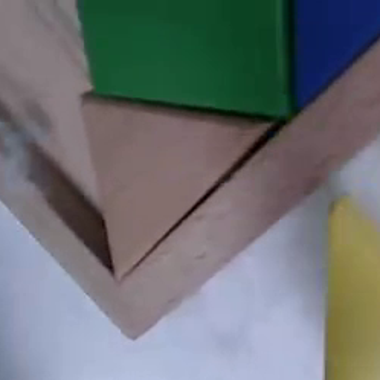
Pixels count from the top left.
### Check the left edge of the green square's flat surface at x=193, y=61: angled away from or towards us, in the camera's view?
away from us

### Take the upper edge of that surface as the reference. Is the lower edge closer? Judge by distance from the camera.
nope

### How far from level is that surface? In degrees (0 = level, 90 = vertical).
1 deg

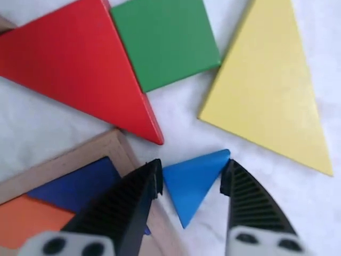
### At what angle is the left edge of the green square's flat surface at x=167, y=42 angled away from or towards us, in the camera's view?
4 deg away from us

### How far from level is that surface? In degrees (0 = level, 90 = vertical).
3 deg

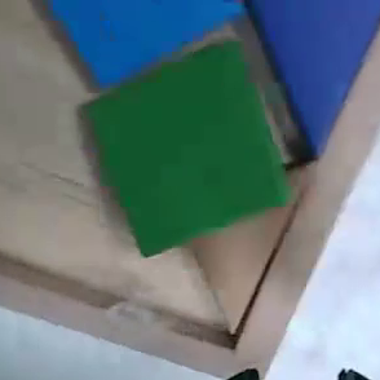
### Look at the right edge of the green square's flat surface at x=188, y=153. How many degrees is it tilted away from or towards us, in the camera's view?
16 deg towards us

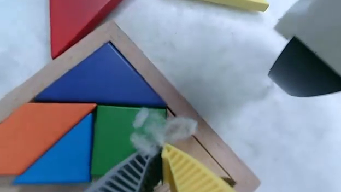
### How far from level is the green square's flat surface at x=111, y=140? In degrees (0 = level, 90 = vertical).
3 deg

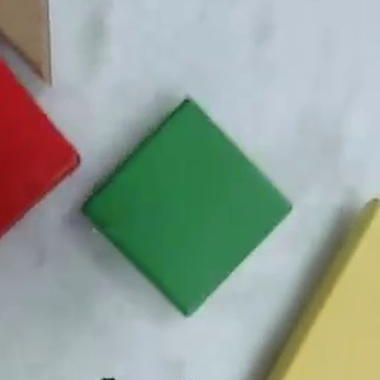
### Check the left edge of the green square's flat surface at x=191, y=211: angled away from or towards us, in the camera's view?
towards us

